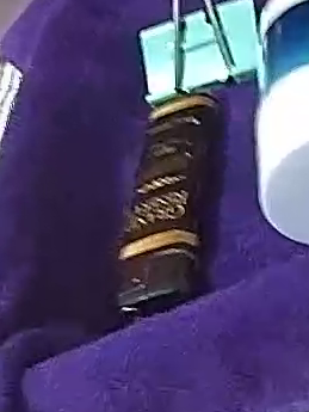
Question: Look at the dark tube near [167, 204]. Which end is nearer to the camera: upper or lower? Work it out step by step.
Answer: Ends: upper [191, 89]; lower [151, 321]
Axis, lower to upper (right, down, forward): (0.12, -0.72, 0.68)
Result: Lower

